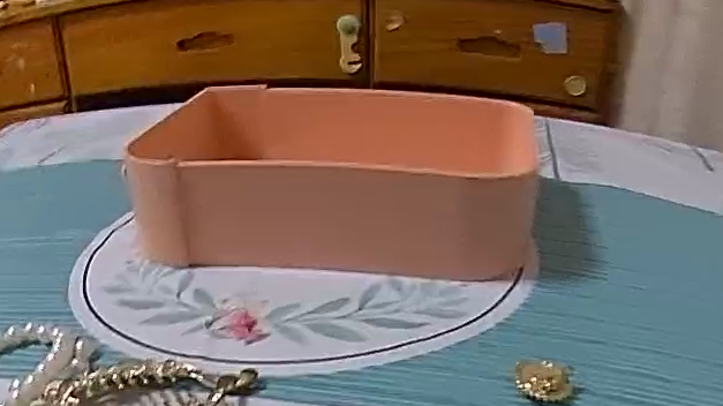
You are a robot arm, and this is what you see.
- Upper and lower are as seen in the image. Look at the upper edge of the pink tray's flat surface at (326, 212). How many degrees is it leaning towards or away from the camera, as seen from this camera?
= Towards by 25 degrees
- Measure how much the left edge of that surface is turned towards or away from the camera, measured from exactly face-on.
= Away by 12 degrees
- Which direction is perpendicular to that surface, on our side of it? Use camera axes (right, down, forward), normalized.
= (-0.15, 0.40, -0.90)
